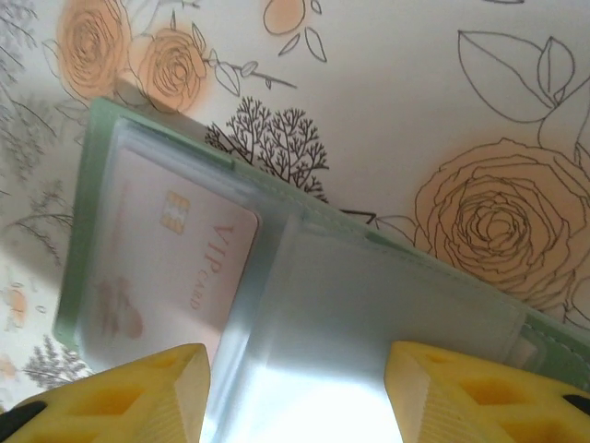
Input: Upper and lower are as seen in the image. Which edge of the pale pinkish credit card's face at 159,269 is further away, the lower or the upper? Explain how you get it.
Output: Normal (right, down, forward): (-0.42, 0.15, -0.89)
Result: Lower
